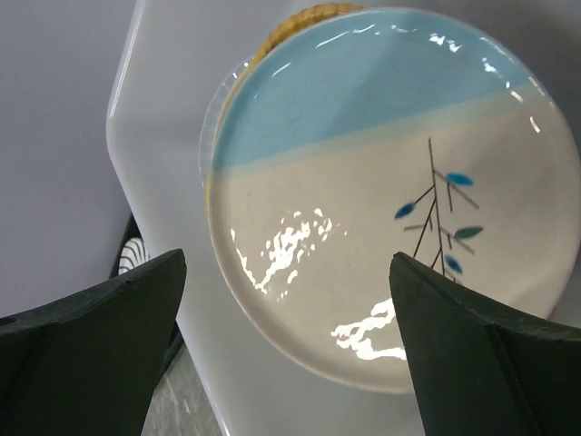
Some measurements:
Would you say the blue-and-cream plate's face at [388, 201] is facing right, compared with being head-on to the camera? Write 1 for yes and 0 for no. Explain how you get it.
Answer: Normal (right, down, forward): (-0.51, 0.10, -0.86)
Result: 0
